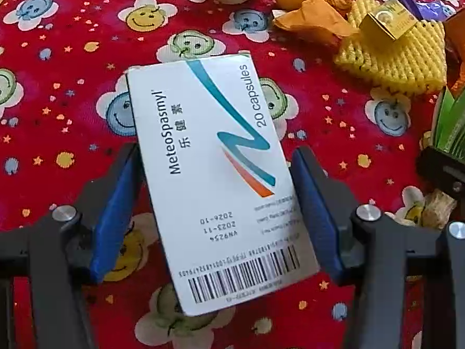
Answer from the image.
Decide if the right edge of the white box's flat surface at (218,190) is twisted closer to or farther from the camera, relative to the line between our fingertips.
Farther from the camera
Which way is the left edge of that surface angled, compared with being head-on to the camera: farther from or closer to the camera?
Closer to the camera
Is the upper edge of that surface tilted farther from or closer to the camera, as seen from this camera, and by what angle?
8 deg farther from the camera
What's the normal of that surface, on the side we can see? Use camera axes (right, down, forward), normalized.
(0.26, -0.18, -0.95)
